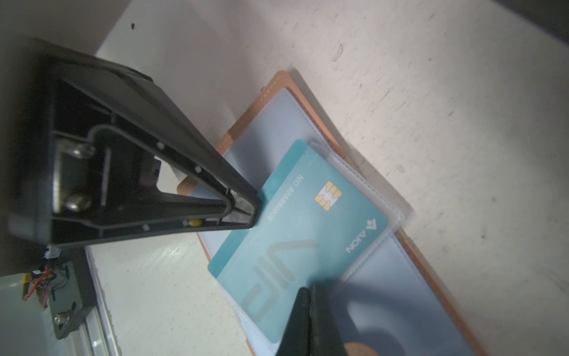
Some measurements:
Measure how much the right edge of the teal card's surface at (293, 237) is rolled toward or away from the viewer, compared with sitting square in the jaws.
19° toward
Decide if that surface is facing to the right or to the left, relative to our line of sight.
left
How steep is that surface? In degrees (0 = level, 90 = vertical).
5°
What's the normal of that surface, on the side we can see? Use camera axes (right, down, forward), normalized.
[-0.37, -0.04, -0.93]
